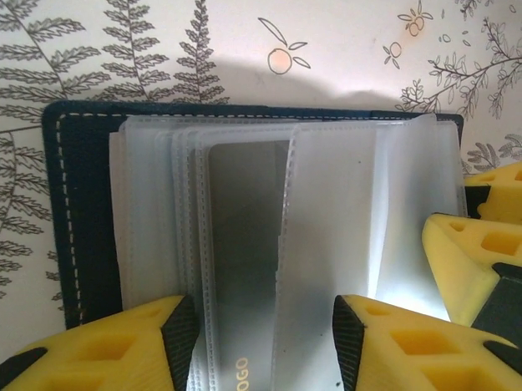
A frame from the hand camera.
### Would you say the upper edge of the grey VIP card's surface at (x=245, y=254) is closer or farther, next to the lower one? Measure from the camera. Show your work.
Normal (right, down, forward): (0.47, 0.16, -0.87)
Result: Closer.

